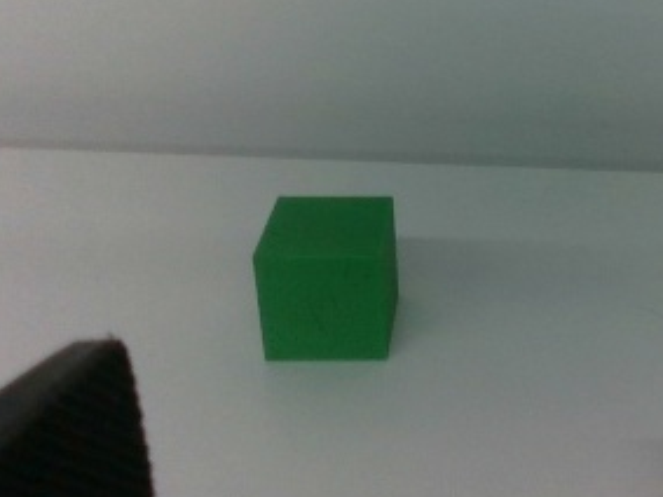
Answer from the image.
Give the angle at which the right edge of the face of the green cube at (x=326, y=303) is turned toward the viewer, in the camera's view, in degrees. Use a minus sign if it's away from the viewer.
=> 7
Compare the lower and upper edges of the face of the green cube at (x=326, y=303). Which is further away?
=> the lower edge
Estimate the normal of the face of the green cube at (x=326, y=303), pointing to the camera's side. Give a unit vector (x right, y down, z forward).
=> [-0.09, 0.61, -0.79]
